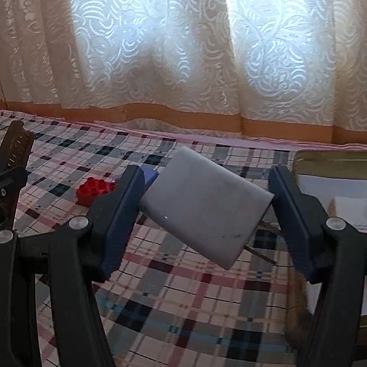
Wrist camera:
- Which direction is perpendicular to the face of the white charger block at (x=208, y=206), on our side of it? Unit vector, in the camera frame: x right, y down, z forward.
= x=-0.23, y=-0.32, z=-0.92
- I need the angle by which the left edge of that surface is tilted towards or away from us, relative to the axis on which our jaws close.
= away by 9°
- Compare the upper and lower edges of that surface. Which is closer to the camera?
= lower
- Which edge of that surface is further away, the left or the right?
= left
